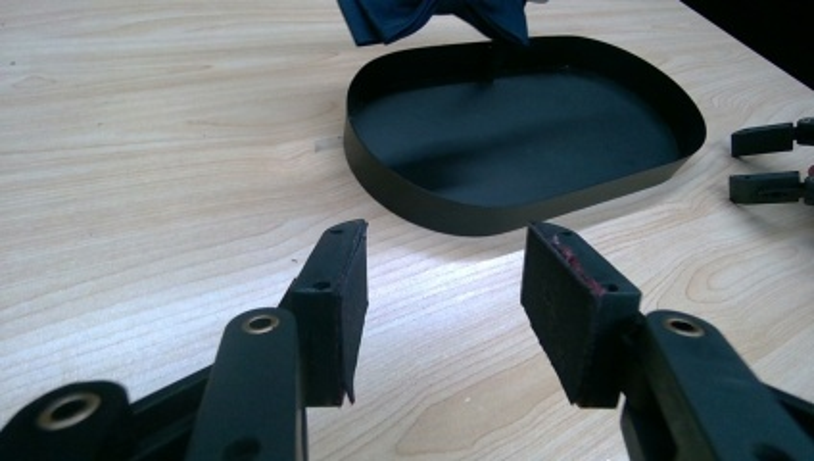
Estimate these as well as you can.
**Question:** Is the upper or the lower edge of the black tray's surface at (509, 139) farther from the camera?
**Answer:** the upper edge

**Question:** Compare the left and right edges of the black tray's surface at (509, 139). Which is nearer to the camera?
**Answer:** the left edge

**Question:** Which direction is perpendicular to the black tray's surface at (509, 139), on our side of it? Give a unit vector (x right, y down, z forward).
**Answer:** (0.20, -0.57, -0.80)

